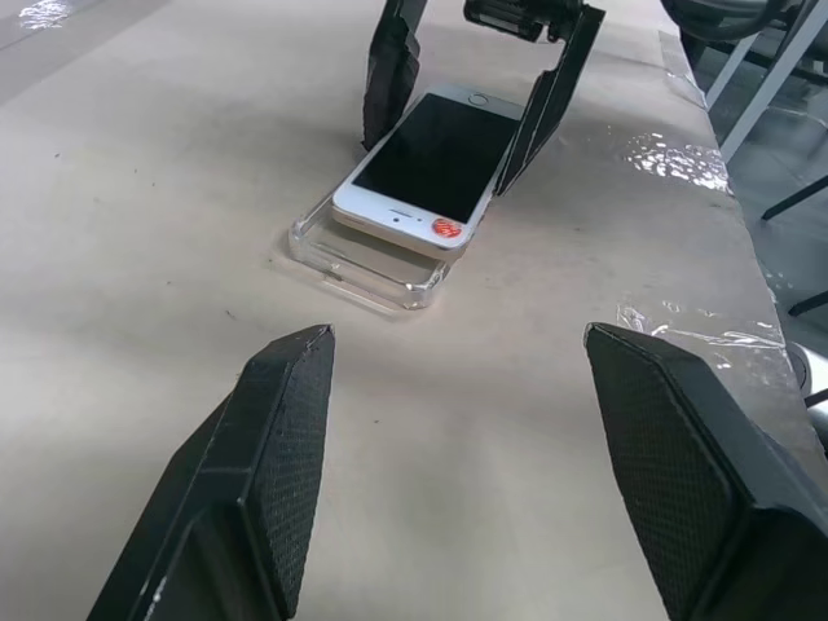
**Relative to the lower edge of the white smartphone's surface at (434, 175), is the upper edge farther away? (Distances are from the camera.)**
yep

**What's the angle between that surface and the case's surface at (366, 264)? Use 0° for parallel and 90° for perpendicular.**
2 degrees

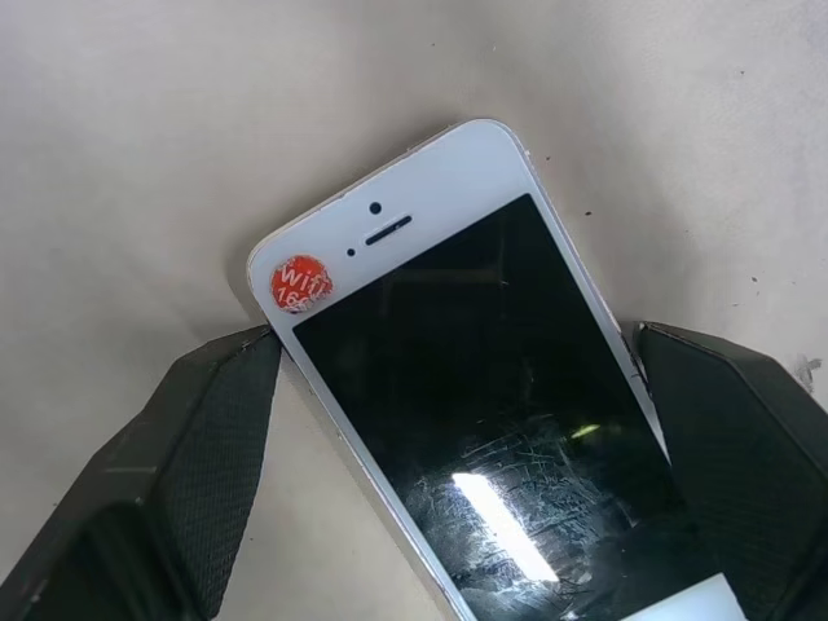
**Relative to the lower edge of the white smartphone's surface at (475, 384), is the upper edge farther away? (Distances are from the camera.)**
nope

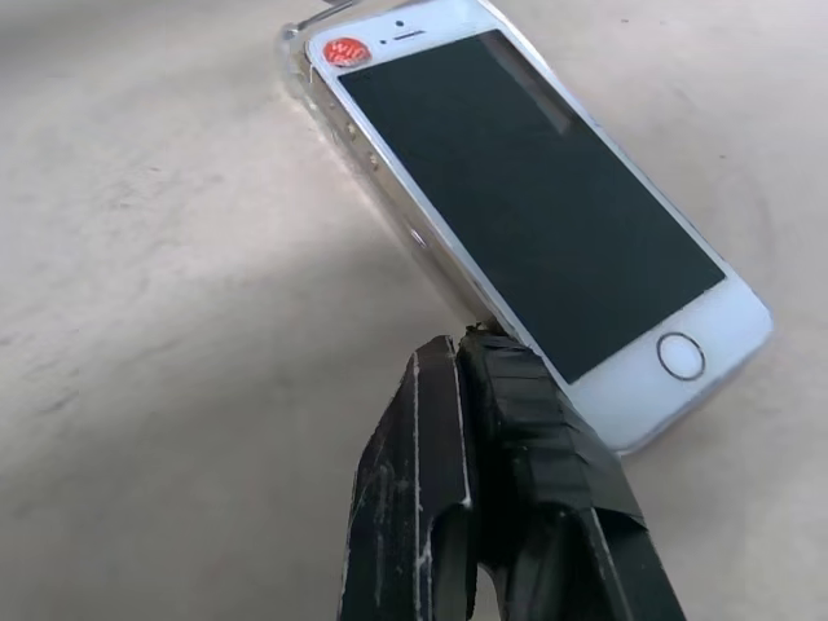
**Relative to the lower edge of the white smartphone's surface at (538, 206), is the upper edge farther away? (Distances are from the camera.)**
yep

